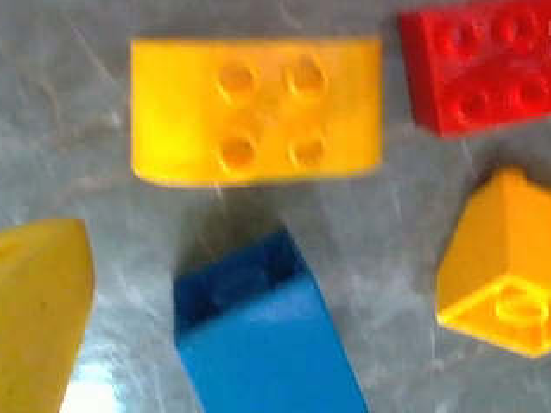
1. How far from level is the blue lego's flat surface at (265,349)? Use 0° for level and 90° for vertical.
0°.
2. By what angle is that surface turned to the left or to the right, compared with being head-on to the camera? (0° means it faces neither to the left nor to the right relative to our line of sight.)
10° to the right.
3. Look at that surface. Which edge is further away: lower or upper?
The lower edge.
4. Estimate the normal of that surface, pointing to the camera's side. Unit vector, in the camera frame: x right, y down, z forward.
(0.17, 0.27, -0.95)
